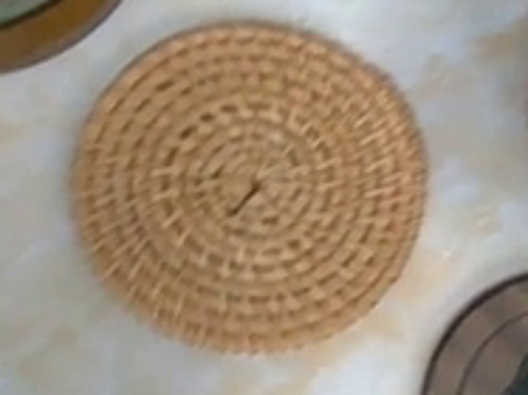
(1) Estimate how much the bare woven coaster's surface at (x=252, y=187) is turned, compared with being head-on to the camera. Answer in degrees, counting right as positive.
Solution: 0
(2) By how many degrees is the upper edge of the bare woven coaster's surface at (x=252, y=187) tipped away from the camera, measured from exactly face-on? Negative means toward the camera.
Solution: 6
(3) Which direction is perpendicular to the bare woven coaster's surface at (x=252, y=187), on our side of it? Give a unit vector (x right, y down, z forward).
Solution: (0.01, -0.09, -1.00)
